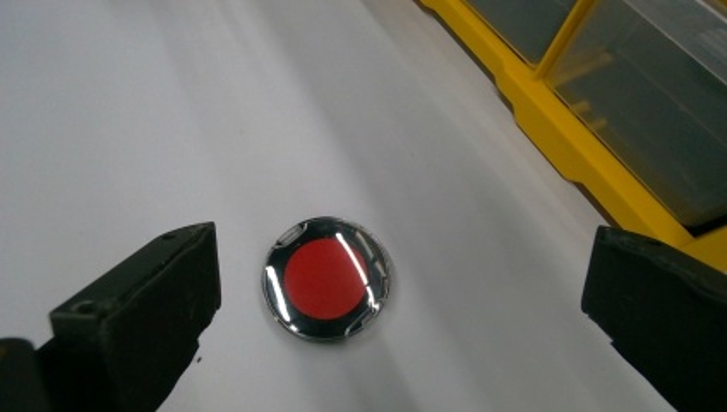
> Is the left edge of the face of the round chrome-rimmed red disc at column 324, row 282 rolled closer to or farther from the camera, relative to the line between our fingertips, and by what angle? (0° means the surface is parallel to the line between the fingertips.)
closer by 2 degrees
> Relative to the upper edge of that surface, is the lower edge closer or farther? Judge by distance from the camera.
closer
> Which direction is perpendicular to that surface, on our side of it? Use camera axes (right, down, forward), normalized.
[0.05, -0.44, -0.90]
